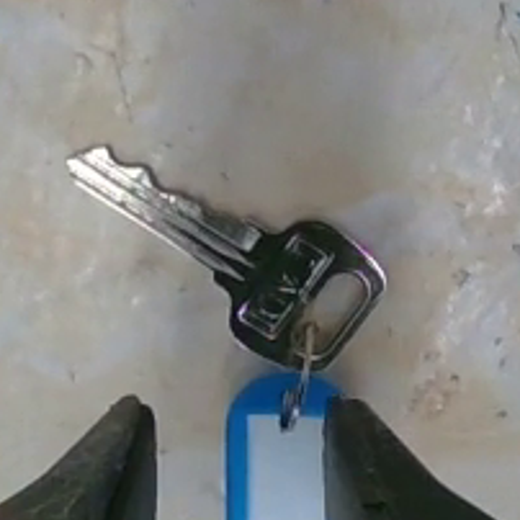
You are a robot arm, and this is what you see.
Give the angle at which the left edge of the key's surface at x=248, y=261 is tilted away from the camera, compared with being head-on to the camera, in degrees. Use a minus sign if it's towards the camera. 4
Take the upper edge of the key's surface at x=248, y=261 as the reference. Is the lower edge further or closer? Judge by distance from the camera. Further
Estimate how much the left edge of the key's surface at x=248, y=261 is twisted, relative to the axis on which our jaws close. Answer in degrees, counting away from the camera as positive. 3
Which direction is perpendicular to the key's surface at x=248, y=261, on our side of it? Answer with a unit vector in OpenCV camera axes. [-0.06, 0.32, -0.95]
